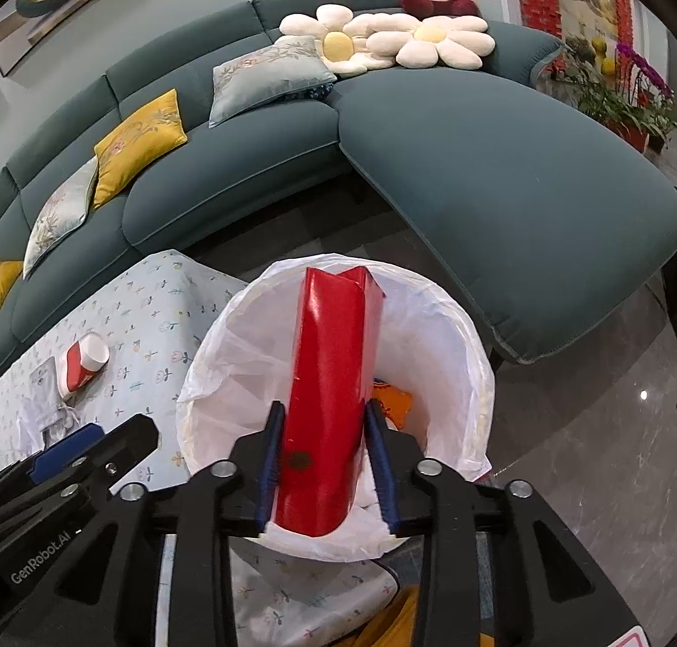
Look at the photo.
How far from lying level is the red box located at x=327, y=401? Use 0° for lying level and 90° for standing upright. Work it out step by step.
Ends: upper x=346, y=264; lower x=306, y=536
Axis, lower to upper (right, down, forward): [0.13, -0.96, 0.24]
Up: [-0.24, -0.47, -0.85]
Result: 12 deg
